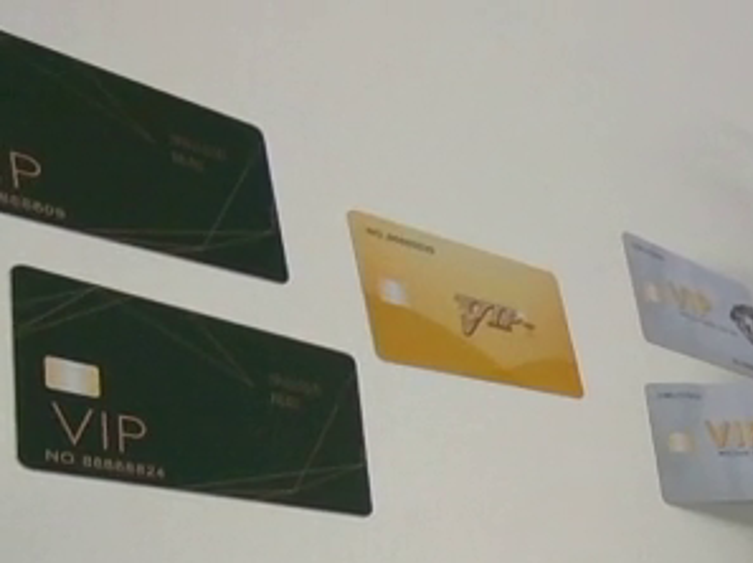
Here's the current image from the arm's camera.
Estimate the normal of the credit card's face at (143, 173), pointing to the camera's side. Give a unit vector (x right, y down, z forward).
x=0.51, y=-0.50, z=-0.70

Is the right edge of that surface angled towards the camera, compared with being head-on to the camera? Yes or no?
no

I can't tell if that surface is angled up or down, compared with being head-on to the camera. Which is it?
up

